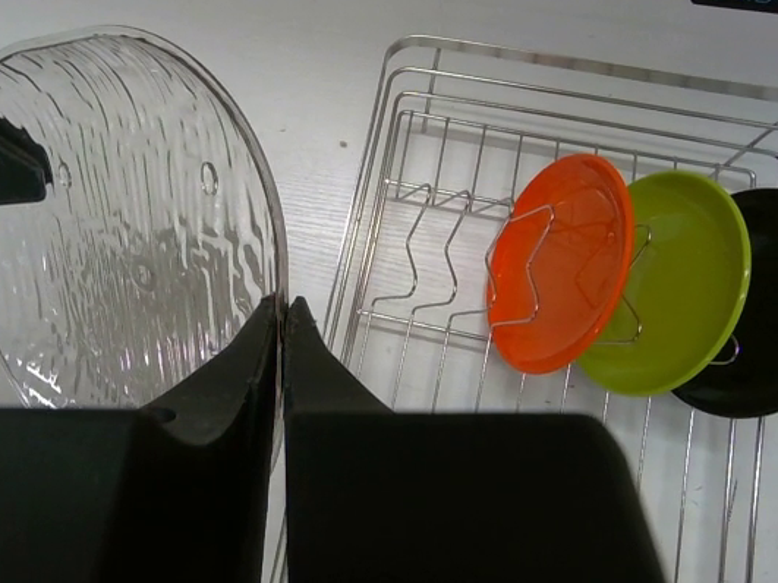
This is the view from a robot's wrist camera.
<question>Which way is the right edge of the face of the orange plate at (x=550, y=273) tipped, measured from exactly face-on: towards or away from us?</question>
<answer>towards</answer>
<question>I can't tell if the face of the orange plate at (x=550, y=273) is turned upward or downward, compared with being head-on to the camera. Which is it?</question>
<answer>up</answer>
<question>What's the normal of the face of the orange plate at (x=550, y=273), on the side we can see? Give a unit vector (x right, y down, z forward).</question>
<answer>[-0.88, -0.30, -0.37]</answer>
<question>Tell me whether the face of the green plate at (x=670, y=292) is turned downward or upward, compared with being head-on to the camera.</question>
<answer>up</answer>
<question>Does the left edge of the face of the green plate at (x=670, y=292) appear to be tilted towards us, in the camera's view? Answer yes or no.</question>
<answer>no</answer>
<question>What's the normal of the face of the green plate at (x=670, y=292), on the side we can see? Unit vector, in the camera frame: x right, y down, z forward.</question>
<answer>[-0.86, -0.27, -0.43]</answer>
